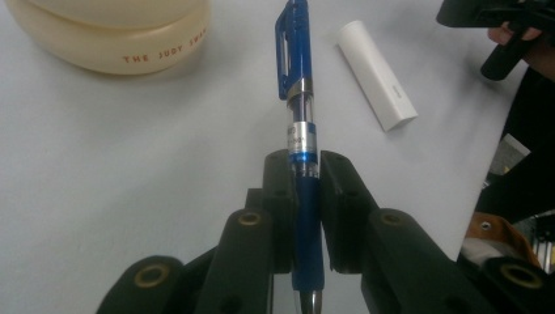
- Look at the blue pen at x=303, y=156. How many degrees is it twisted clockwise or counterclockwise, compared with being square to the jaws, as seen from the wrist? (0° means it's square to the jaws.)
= 3 deg counterclockwise
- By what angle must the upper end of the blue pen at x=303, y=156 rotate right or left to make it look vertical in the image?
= turn it 4 deg right
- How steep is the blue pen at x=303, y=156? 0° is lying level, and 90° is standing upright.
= 8 deg
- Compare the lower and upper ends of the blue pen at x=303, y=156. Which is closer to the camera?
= lower
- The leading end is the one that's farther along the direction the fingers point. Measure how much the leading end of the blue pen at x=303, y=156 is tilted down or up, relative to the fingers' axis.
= 56 deg up
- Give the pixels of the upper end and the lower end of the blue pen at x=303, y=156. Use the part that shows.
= x=291, y=0 and x=314, y=313
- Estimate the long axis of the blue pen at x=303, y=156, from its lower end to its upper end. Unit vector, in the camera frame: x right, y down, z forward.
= (-0.05, -0.96, 0.29)
